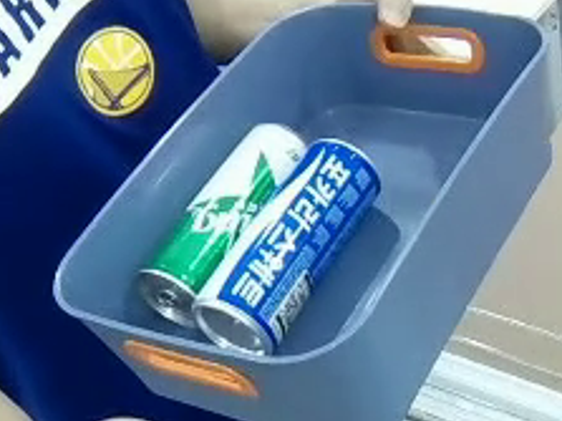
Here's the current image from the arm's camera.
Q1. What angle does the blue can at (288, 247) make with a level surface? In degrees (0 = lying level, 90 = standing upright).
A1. 1 degree

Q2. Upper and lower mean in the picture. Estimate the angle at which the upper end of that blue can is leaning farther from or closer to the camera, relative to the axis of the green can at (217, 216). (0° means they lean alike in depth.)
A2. closer to the camera by 2 degrees

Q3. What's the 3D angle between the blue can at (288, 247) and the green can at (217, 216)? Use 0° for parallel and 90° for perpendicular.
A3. 2 degrees

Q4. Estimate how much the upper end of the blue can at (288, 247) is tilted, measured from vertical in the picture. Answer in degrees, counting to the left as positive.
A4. -35

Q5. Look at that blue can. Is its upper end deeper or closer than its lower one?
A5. deeper

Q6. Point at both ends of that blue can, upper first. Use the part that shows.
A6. (357, 150) and (221, 346)

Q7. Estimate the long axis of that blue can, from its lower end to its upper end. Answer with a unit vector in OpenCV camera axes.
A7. (0.50, -0.71, 0.50)

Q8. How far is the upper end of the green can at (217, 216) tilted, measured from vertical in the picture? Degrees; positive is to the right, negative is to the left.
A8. 37

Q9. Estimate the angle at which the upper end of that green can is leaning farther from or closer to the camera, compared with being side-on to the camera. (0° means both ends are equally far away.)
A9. farther from the camera by 31 degrees

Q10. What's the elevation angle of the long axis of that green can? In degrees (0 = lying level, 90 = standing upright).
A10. 3 degrees

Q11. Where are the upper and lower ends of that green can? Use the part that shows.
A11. (287, 126) and (152, 308)

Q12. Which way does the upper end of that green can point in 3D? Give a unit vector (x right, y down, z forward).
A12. (0.48, -0.69, 0.54)

